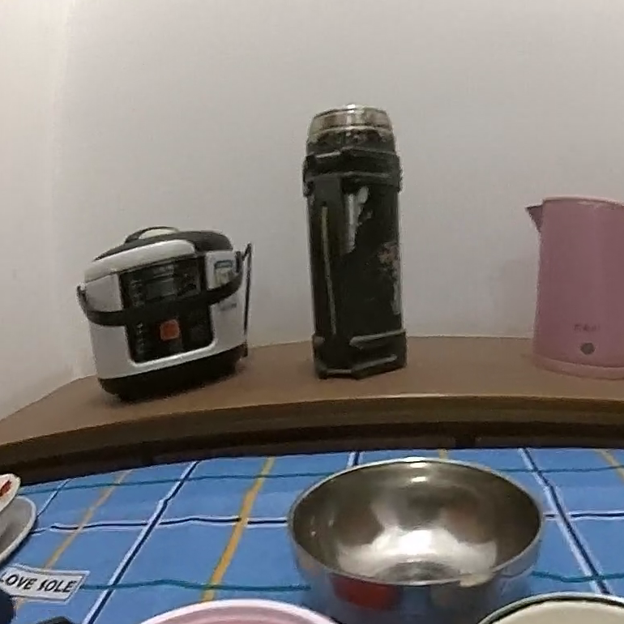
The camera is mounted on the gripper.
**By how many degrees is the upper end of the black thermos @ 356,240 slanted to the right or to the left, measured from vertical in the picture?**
1 deg to the left.

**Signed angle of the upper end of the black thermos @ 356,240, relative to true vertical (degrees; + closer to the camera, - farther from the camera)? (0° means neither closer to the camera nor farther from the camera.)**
-2

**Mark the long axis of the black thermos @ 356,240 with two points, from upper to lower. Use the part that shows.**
356,104 and 359,378

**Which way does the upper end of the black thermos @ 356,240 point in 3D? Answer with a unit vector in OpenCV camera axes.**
(-0.06, -1.00, -0.06)

